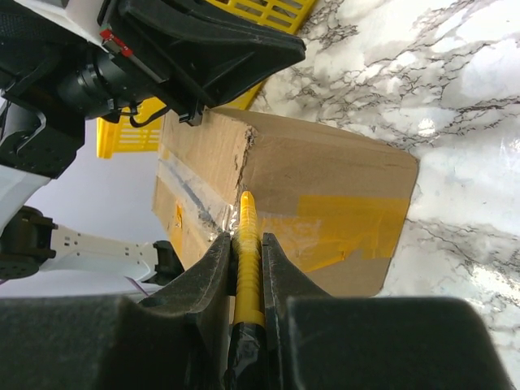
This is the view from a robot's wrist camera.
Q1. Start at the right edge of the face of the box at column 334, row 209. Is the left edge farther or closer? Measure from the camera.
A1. Closer

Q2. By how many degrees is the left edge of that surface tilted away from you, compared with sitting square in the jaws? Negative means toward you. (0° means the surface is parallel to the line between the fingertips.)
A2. -28

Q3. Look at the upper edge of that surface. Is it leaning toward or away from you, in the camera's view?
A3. Toward

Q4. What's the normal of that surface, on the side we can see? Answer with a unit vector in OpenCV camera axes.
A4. x=0.47, y=0.30, z=-0.83

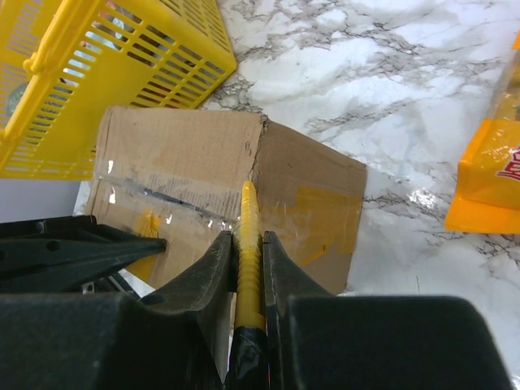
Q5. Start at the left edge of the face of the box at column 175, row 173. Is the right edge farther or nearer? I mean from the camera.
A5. Nearer

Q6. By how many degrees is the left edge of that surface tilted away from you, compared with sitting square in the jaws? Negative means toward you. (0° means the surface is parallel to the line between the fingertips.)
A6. 38

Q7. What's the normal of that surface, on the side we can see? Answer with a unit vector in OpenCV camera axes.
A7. x=-0.62, y=-0.02, z=-0.78

